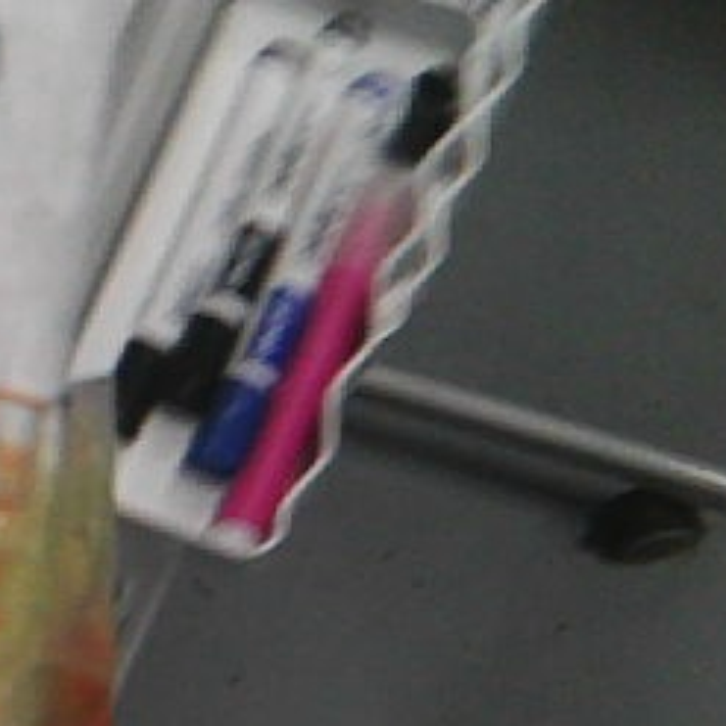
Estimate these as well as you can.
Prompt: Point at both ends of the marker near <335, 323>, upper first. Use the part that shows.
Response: <444, 67> and <237, 551>

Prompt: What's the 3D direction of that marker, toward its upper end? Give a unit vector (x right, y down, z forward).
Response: (0.31, -0.82, 0.48)

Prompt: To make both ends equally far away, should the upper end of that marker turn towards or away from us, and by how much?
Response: turn it 31 degrees towards us

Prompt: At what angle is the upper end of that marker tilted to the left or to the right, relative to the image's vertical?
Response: 23 degrees right

